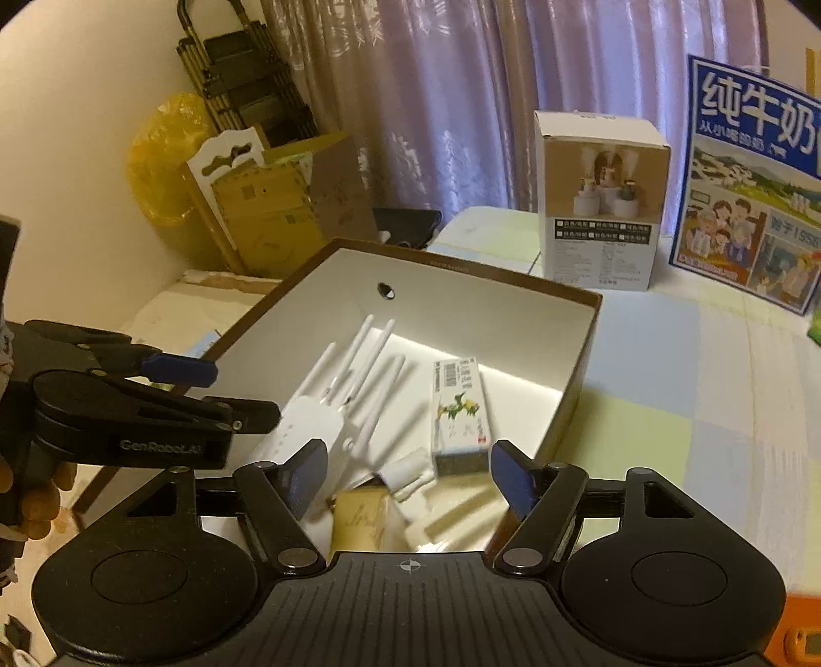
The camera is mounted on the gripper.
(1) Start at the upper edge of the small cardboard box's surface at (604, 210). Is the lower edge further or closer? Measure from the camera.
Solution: further
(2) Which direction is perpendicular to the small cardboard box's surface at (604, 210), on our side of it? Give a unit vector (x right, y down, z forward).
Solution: x=-0.23, y=0.70, z=-0.68
